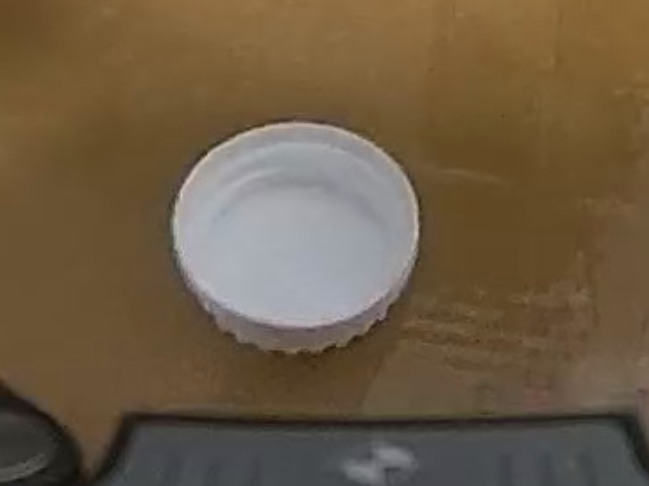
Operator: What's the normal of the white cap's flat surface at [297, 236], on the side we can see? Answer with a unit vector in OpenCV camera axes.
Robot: x=0.05, y=-0.45, z=-0.89
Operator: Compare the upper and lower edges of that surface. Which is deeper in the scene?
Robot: the upper edge
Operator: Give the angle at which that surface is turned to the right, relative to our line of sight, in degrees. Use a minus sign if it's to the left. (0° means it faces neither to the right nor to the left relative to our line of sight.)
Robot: 2
